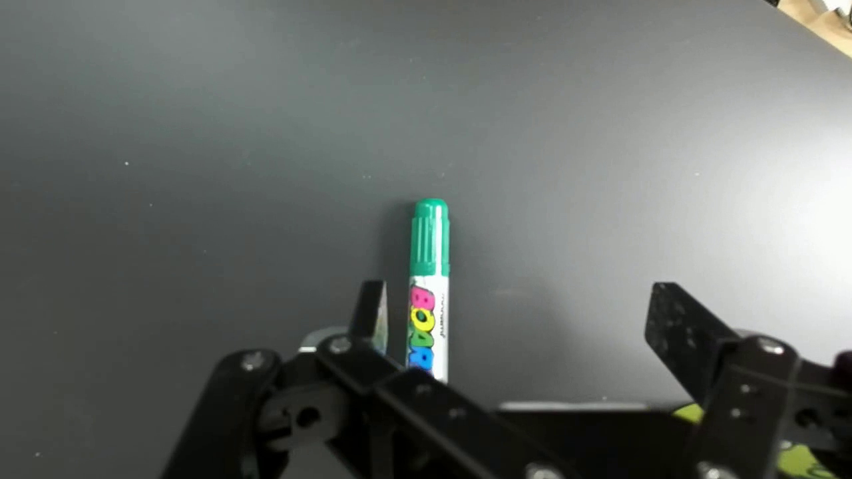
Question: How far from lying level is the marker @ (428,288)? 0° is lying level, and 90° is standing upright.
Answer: 4 degrees

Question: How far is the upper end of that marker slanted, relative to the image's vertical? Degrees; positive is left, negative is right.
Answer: -1

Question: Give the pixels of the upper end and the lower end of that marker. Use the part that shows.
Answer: (429,199) and (427,381)

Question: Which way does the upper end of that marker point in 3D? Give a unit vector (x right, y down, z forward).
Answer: x=0.01, y=-0.99, z=0.11

